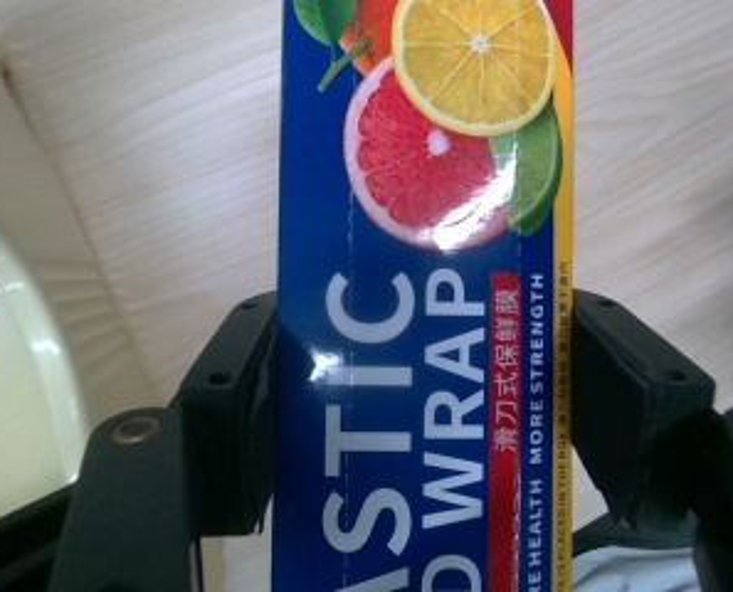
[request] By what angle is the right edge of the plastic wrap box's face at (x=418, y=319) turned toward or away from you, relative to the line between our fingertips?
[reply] 3 deg away
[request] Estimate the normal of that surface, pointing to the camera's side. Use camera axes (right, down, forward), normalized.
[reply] [0.04, -0.01, -1.00]
